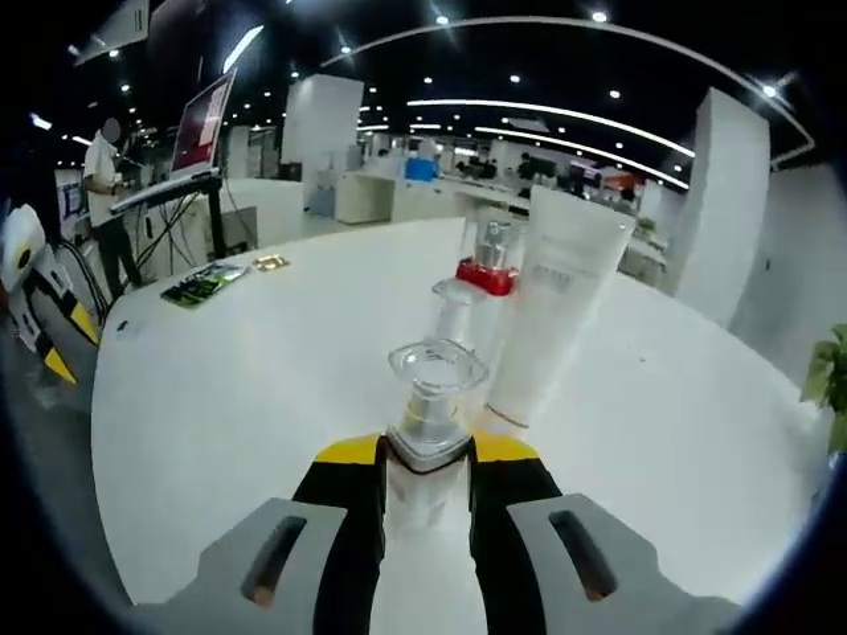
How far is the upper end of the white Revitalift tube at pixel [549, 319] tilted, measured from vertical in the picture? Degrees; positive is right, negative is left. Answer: 22
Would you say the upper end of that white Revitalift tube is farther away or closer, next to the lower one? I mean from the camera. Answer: closer
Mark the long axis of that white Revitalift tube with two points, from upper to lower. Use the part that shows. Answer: [587, 200] and [496, 432]
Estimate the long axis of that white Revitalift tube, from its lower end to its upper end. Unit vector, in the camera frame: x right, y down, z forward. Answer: (0.15, -0.85, -0.50)
